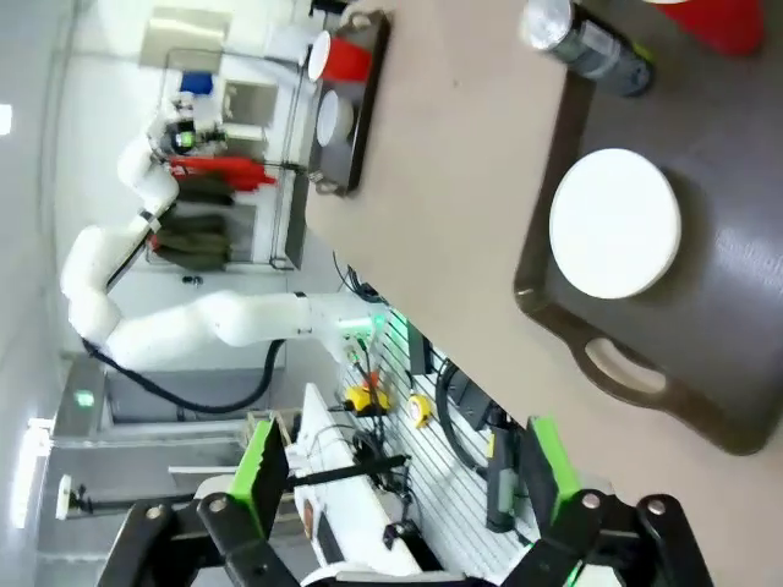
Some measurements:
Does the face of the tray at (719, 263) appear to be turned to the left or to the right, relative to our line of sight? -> left
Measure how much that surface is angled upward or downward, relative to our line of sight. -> up by 4°
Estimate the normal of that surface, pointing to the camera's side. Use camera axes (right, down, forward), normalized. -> (-0.89, -0.01, -0.46)
